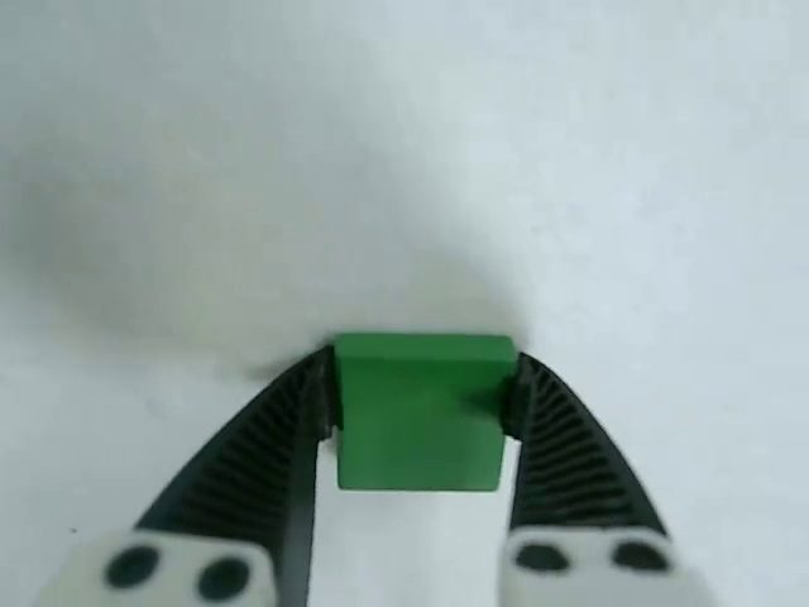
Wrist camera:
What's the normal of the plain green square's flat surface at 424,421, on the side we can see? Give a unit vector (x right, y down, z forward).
(0.02, 0.47, -0.88)
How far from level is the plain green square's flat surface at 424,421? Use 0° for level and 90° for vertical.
3 degrees
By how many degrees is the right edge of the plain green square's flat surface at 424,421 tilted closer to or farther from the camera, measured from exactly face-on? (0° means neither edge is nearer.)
3 degrees farther from the camera
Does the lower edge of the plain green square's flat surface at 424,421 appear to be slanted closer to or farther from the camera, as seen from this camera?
Farther from the camera
